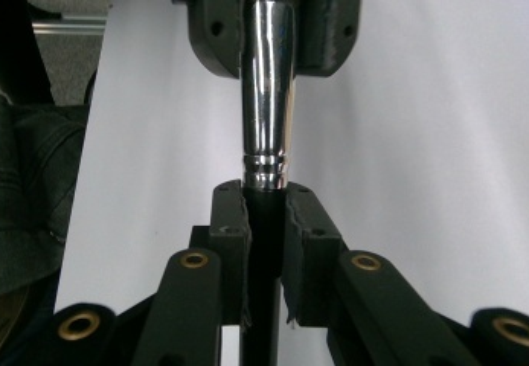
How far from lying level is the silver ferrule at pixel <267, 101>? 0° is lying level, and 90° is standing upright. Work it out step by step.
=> Ends: upper <271, 1>; lower <263, 190>
Axis, lower to upper (right, down, forward): [0.04, -0.94, -0.34]
Up: [0.11, -0.41, -0.91]
Result: 44°
